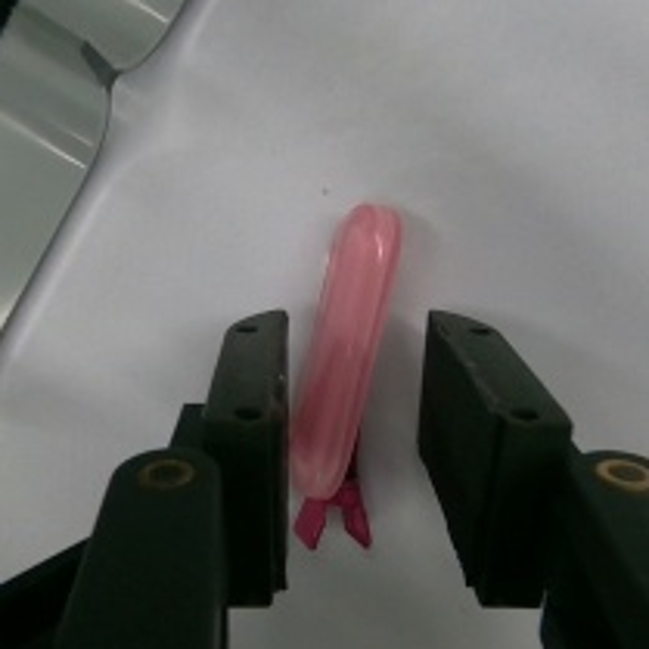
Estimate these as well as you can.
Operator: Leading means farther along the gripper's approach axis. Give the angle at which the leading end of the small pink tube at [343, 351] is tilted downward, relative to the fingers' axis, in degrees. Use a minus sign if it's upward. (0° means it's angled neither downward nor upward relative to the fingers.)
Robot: -73
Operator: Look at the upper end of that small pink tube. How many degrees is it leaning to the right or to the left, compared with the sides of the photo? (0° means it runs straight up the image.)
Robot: 12 degrees to the right.
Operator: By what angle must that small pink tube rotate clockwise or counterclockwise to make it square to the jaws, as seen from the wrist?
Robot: Turn it 12 degrees counterclockwise.
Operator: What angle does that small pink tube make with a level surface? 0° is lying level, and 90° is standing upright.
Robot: 4 degrees.
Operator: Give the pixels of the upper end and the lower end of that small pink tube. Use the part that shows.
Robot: [374, 205] and [311, 498]
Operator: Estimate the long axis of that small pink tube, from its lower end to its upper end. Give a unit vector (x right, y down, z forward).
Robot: (0.21, -0.98, 0.02)
